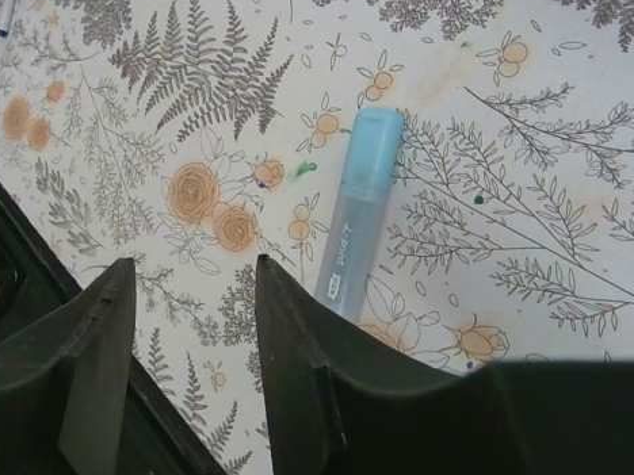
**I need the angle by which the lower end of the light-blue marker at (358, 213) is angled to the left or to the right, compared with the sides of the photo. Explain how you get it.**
Ends: lower (334, 316); upper (381, 107)
Result: To the left by 13°.

